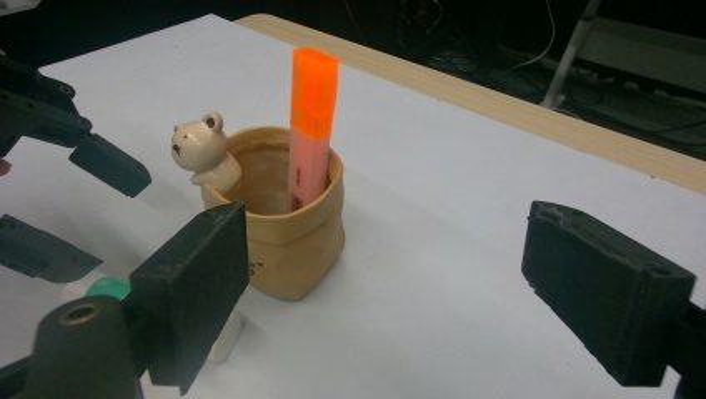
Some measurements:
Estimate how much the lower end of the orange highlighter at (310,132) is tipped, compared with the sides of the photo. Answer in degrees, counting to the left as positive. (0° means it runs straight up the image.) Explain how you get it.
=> Ends: lower (304,211); upper (316,49)
Result: 4
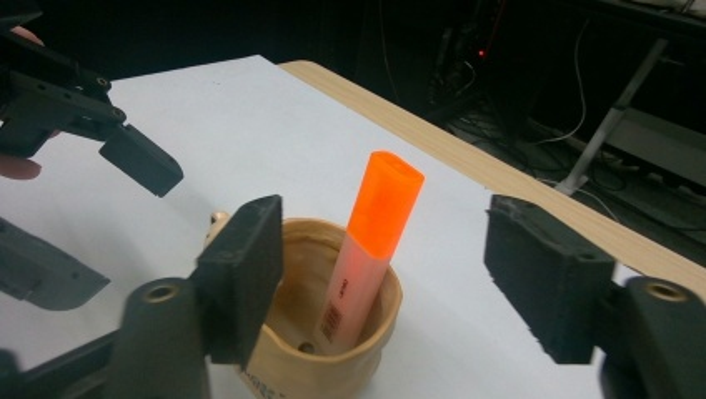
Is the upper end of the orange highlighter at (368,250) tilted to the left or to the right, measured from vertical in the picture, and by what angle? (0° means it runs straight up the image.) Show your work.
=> Ends: upper (401,156); lower (332,351)
Result: 19° to the right.
